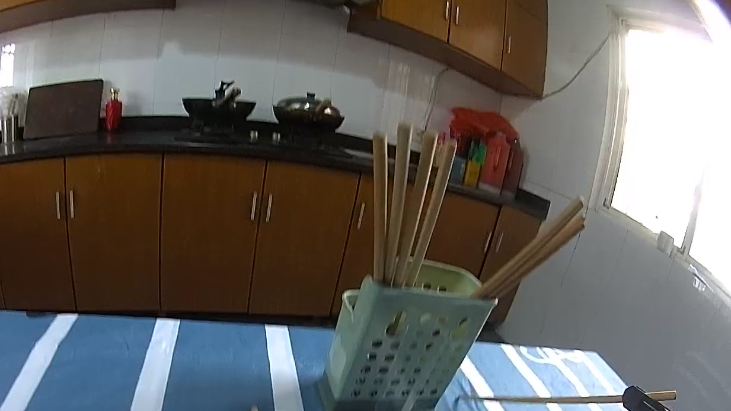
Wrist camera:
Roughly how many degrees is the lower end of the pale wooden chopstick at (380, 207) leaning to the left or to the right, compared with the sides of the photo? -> 0 deg
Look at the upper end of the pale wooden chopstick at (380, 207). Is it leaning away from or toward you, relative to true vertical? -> Toward me
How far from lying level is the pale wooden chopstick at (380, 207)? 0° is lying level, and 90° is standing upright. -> 59 deg
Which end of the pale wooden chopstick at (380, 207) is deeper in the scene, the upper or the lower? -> The lower end
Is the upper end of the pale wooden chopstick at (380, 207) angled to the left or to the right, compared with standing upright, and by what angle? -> 11 deg to the left
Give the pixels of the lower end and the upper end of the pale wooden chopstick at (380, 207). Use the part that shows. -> (377, 281) and (378, 133)
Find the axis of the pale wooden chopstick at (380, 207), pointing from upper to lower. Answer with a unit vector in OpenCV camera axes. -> [0.00, 0.79, 0.61]
